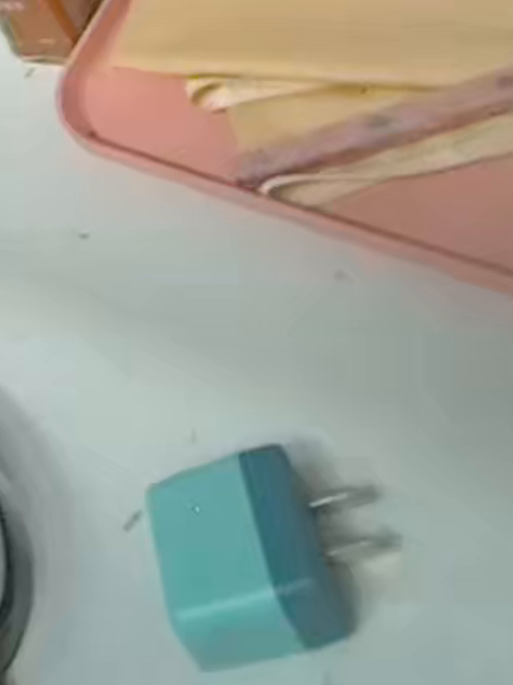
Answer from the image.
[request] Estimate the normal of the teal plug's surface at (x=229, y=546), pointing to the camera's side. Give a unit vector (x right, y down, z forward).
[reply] [-0.33, -0.52, -0.79]
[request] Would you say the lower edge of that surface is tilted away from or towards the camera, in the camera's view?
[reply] towards
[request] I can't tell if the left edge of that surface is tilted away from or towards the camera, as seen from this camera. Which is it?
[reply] away
